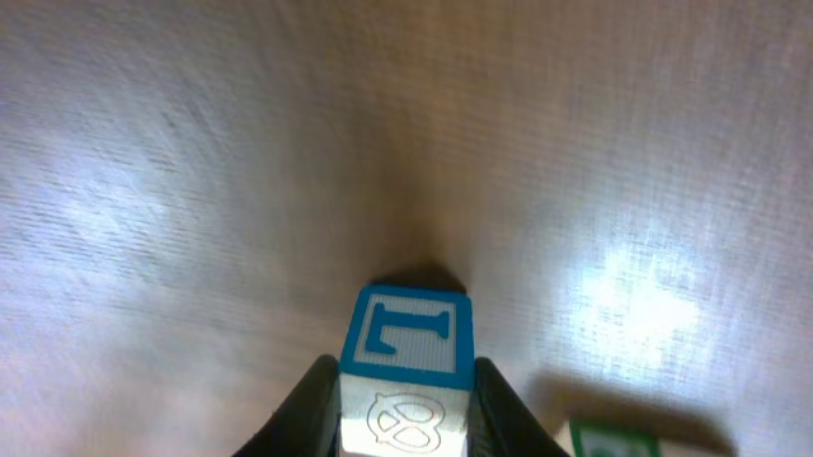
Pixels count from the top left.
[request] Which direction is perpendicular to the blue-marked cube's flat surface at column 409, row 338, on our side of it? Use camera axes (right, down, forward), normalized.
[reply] [0.06, -0.88, -0.47]
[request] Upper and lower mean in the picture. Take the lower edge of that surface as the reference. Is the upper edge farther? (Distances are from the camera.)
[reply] yes
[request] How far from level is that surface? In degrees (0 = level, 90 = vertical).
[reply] 86°
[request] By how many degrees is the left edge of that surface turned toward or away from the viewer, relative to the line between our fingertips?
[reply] 3° toward
